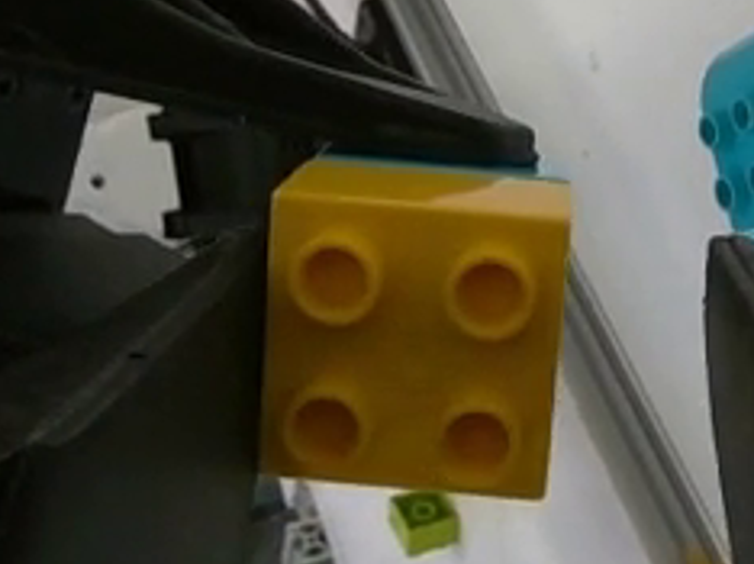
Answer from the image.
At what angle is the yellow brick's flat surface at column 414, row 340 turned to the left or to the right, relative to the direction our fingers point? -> 2° left
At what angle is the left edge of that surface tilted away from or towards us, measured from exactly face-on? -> 8° away
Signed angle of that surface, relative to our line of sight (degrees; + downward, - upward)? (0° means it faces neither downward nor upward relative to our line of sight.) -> 17
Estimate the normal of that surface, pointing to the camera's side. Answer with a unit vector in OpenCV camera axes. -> (-0.16, 0.24, -0.96)
